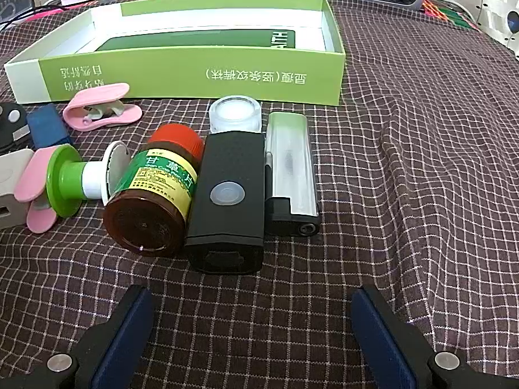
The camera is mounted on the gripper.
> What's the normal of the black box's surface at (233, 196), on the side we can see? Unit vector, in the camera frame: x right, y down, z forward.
[0.06, -0.71, -0.71]
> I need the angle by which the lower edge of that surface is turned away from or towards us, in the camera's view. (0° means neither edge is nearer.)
45 degrees towards us.
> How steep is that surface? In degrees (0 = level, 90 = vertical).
3 degrees.
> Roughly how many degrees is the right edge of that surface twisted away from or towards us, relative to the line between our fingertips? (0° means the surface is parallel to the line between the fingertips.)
2 degrees away from us.
